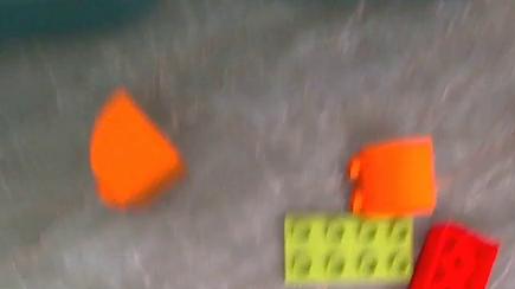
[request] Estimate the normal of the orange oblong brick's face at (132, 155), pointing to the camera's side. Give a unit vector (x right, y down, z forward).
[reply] (0.03, -0.20, -0.98)
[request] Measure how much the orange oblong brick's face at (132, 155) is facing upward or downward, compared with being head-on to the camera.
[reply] up by 10 degrees
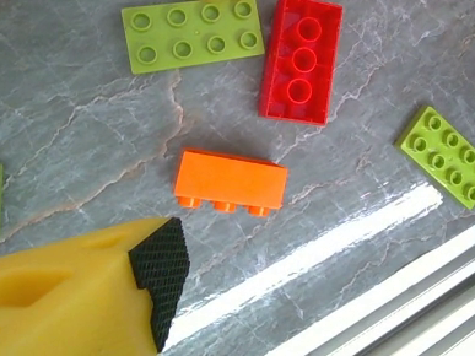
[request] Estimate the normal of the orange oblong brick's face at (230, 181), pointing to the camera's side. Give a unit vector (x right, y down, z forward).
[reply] (0.16, 0.13, -0.98)
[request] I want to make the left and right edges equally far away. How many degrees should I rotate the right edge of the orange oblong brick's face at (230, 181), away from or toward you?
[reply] turn it toward me by 9 degrees
